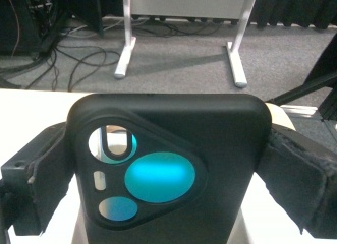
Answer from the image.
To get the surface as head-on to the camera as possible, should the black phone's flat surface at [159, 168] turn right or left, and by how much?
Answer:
turn it 7 degrees left
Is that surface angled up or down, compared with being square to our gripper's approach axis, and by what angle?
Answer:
4 degrees down
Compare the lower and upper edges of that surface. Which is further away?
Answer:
lower
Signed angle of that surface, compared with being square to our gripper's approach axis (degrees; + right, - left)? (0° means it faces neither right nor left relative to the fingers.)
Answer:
2
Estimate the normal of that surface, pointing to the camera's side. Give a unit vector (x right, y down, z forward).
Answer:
(0.14, 0.38, -0.91)
